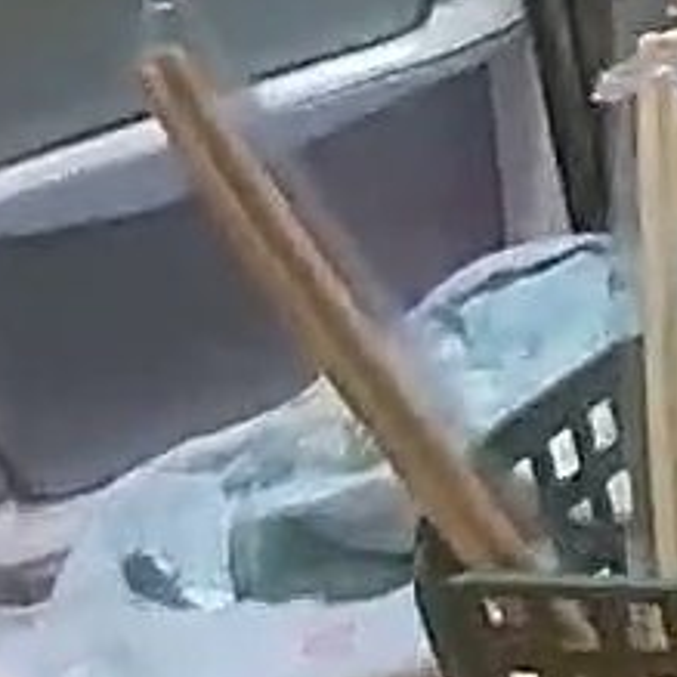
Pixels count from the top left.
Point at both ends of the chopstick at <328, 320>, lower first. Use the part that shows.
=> <519, 580> and <151, 51>
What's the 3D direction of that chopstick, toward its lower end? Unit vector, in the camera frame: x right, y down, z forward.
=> x=0.60, y=0.79, z=0.10
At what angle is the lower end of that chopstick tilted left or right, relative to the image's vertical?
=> right by 35°
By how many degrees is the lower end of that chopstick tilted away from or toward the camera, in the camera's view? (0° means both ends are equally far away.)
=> away from the camera by 5°
